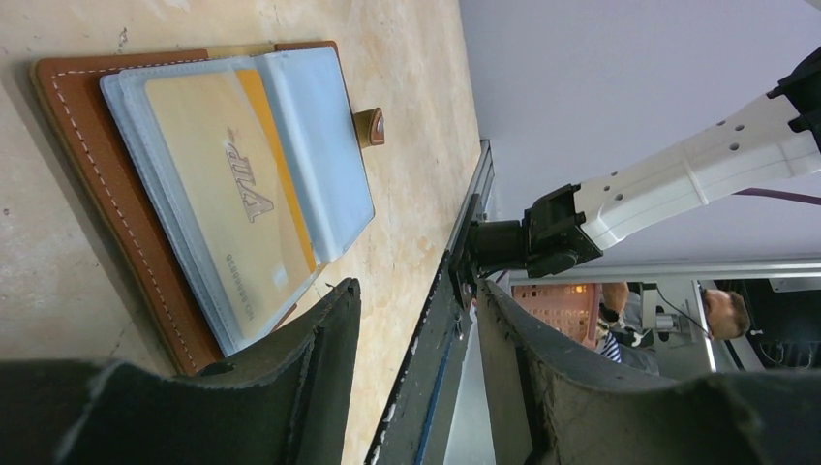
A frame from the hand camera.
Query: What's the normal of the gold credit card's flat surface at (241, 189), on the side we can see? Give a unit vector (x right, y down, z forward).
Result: [0.95, -0.07, -0.32]
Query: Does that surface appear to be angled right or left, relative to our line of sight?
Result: right
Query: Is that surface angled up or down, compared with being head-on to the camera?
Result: up
